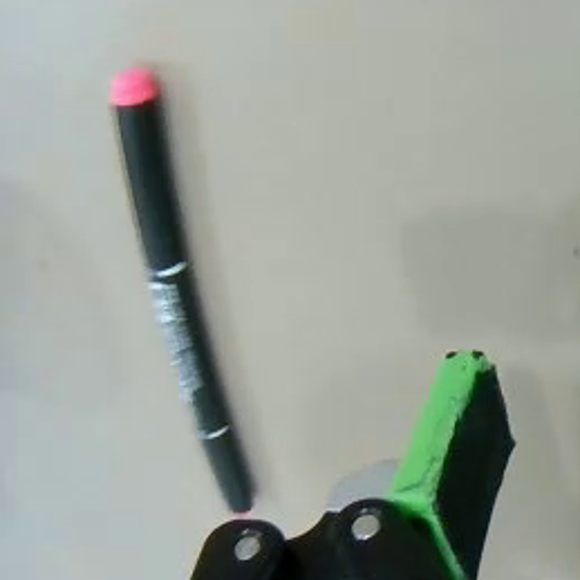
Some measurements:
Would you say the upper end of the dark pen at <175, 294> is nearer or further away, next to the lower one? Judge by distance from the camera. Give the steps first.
Ends: upper <133, 69>; lower <243, 512>
Axis, lower to upper (right, down, forward): (-0.15, -0.85, -0.50)
Result: Nearer
